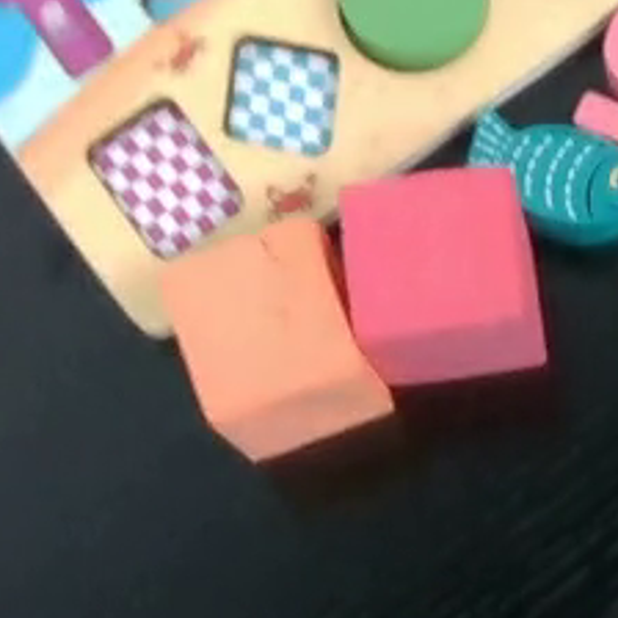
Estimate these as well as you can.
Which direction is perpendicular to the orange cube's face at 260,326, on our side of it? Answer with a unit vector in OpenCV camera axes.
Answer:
x=-0.19, y=-0.34, z=-0.92
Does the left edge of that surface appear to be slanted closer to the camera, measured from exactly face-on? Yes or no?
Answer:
no
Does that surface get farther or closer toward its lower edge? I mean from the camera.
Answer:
closer
